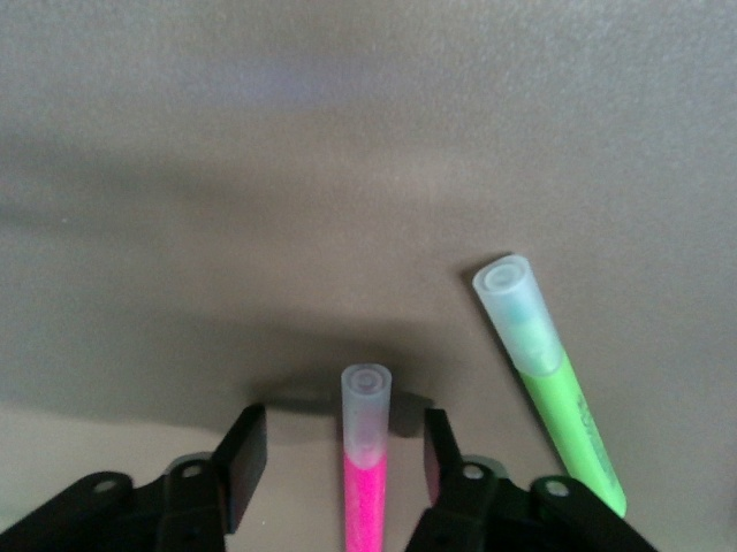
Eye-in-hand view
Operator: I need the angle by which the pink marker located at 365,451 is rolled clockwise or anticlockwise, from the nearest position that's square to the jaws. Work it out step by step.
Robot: Ends: lower 365,551; upper 365,363
Axis, upper to lower (right, down, forward): (0.00, 0.87, 0.50)
Fingers: (0.01, -0.08, 1.00)
Result: 2 degrees clockwise
